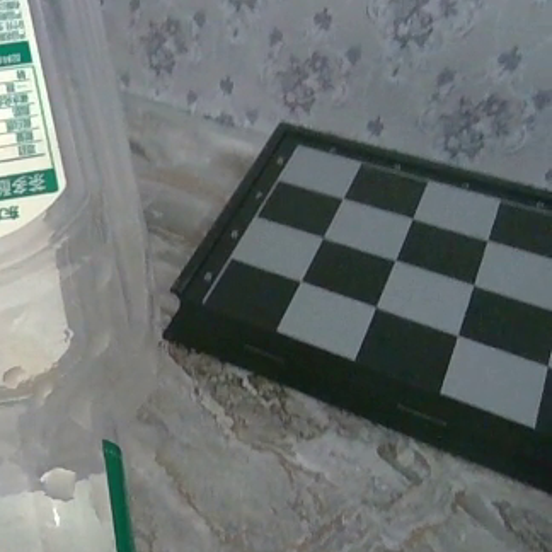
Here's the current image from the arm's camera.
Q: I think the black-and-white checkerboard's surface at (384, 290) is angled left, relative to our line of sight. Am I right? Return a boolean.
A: false
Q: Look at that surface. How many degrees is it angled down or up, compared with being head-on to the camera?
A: 45 degrees up
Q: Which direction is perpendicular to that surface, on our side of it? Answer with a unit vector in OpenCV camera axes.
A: (0.20, -0.70, -0.69)
